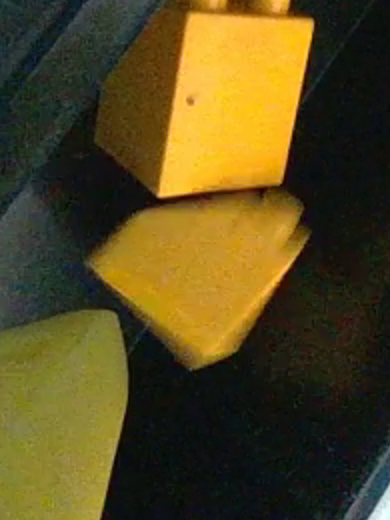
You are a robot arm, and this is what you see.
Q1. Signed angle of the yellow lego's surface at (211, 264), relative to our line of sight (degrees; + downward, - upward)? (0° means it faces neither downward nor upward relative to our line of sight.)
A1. -21

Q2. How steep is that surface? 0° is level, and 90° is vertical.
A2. 57°.

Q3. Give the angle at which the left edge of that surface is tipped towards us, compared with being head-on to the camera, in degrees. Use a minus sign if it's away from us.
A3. 7

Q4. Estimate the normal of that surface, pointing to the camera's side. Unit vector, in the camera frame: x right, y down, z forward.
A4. [0.09, -0.35, -0.93]

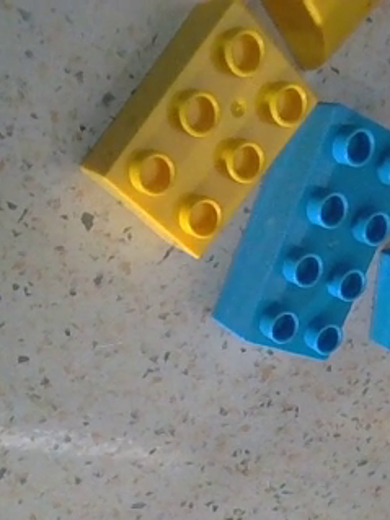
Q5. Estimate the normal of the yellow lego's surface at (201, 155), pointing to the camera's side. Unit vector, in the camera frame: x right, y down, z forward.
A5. [0.40, 0.21, -0.89]

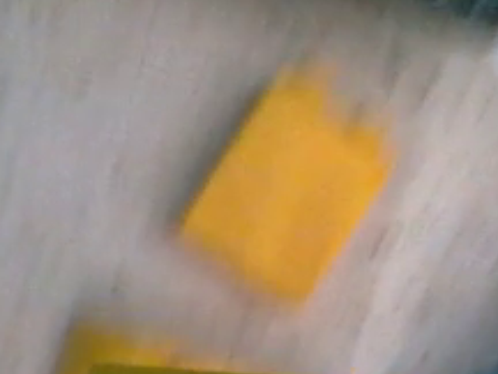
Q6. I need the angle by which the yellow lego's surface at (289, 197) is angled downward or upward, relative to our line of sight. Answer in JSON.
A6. {"direction": "up", "degrees": 4}

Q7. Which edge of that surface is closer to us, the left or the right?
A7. The left edge.

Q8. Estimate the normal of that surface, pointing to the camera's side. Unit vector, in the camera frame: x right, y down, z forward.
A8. [0.24, -0.08, -0.97]

